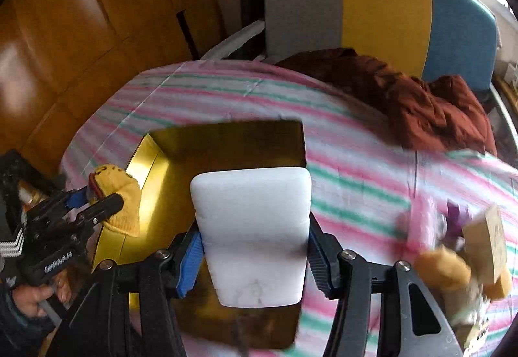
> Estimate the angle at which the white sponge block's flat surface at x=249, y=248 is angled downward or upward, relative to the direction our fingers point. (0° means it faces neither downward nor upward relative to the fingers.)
Down by 1 degree.
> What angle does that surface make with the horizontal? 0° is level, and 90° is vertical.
52 degrees.
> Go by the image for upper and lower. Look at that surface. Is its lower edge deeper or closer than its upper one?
Deeper.
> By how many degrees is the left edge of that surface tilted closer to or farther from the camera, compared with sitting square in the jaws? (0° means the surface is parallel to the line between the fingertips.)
0 degrees.
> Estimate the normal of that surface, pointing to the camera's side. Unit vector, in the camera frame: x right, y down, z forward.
(0.02, 0.34, -0.94)
